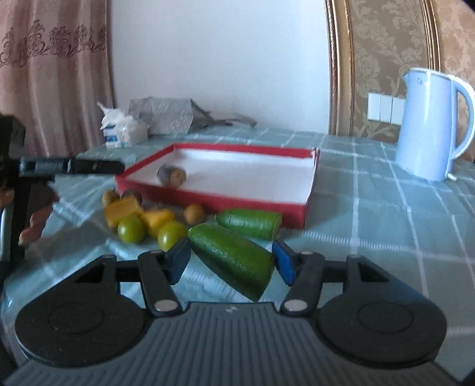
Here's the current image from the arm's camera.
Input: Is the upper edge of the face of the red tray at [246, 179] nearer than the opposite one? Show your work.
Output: Normal (right, down, forward): [-0.07, -0.86, -0.51]
Result: No
